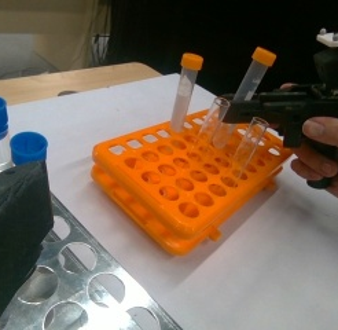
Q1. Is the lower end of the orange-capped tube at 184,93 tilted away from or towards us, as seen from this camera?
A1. away

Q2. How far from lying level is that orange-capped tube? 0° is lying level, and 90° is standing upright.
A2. 84°

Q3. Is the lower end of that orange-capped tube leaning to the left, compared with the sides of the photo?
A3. yes

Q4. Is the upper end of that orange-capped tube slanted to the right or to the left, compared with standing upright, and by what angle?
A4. 5° left

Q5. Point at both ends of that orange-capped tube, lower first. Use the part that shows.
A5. 175,131 and 193,53

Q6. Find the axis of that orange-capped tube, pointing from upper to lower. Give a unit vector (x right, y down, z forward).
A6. (-0.20, 0.82, 0.53)

